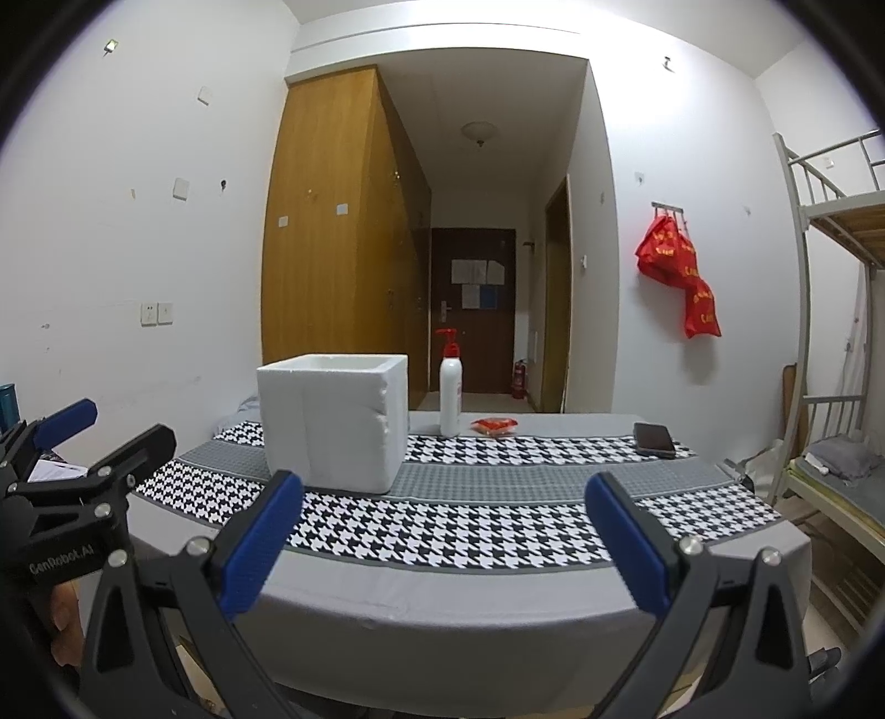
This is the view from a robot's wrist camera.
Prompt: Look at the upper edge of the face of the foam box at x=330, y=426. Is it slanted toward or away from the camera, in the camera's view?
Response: toward

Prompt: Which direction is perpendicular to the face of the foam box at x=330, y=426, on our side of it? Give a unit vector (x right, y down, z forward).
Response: (-0.04, 0.12, -0.99)

